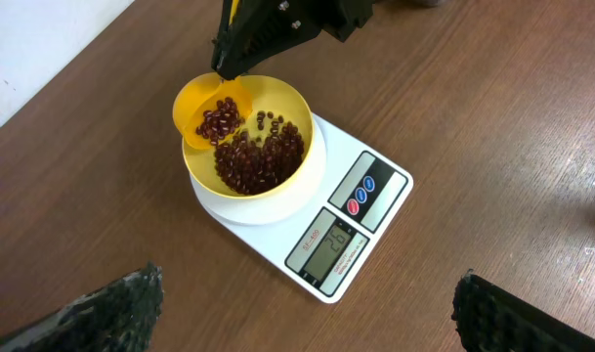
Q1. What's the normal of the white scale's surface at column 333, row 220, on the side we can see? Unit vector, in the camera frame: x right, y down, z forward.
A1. [-0.05, -0.27, -0.96]

